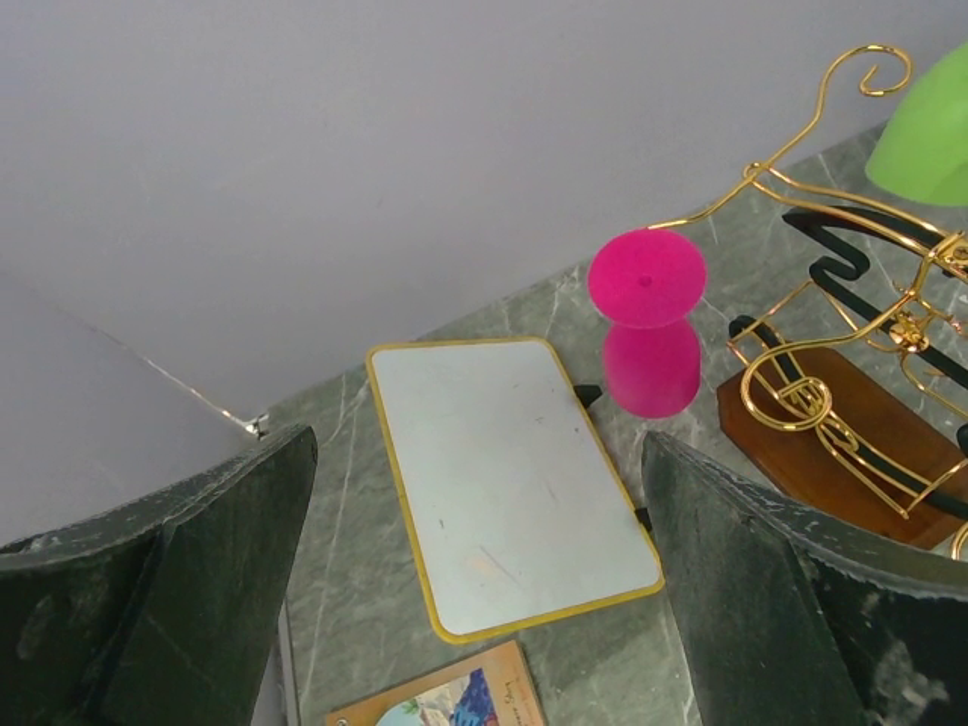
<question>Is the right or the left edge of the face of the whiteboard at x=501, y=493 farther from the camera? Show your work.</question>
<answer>Normal (right, down, forward): [0.25, -0.67, -0.70]
Result: the right edge</answer>
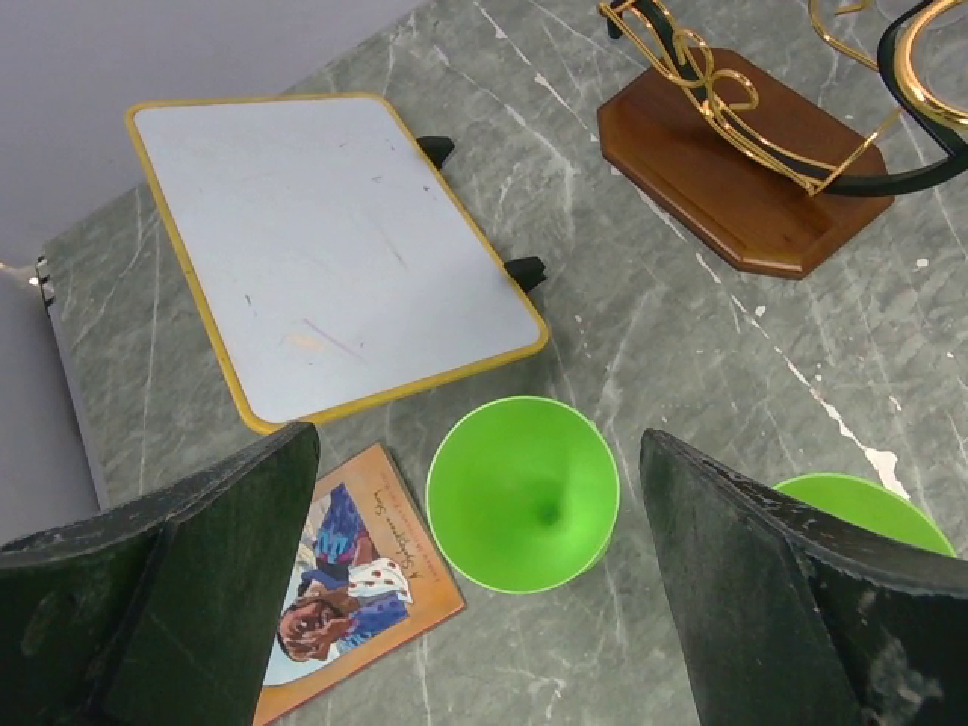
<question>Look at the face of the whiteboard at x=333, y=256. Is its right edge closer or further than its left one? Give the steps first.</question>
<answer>Normal (right, down, forward): [0.29, -0.58, -0.77]
Result: further</answer>
